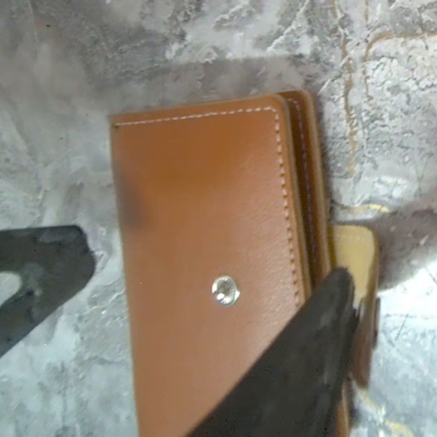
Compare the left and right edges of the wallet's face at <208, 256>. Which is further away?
left

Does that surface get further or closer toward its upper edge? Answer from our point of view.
closer

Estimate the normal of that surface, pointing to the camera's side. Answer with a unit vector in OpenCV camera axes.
(-0.72, 0.29, -0.63)

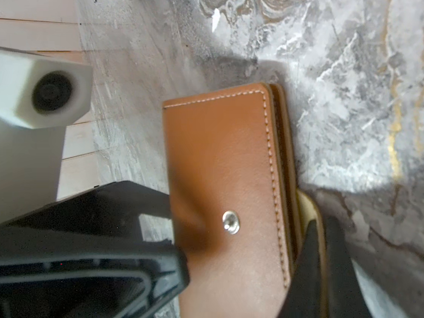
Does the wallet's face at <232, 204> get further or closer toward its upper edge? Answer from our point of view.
closer

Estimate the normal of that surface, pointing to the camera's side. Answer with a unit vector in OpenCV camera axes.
(-0.76, 0.26, -0.60)

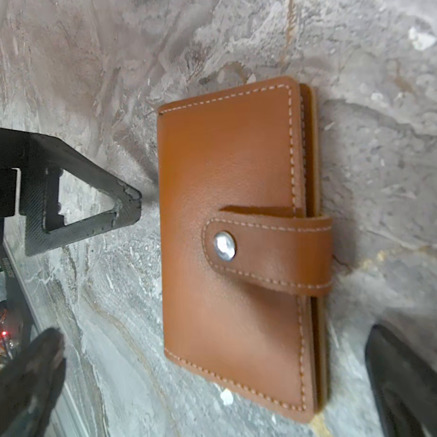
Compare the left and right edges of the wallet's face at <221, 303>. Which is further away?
left

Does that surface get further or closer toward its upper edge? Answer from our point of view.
closer

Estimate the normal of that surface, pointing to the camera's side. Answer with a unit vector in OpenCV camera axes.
(-0.61, 0.16, -0.78)

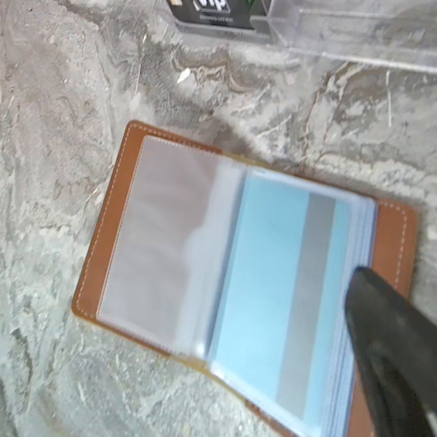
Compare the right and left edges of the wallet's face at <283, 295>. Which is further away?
left

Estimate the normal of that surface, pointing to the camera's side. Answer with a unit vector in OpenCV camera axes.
(-0.55, -0.11, -0.83)

